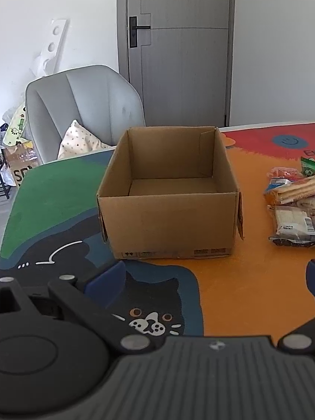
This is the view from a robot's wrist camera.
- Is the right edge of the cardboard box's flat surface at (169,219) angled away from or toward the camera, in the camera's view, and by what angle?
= 2° toward
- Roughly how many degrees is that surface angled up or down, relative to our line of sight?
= 39° down
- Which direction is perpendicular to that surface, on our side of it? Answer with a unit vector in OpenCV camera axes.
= x=-0.06, y=0.61, z=-0.79
